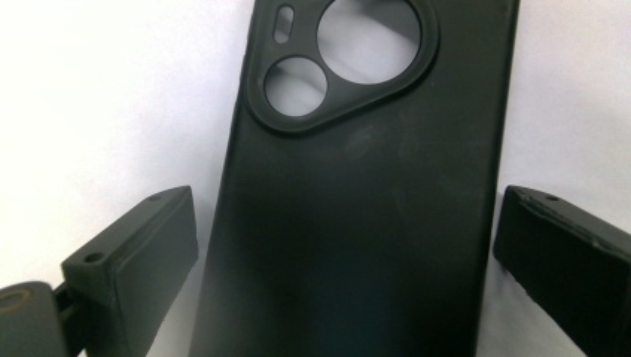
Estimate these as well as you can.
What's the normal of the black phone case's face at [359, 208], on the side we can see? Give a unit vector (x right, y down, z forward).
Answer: (-0.07, -0.02, -1.00)
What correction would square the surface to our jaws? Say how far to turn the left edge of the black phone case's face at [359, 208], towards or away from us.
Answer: turn it 4 deg towards us
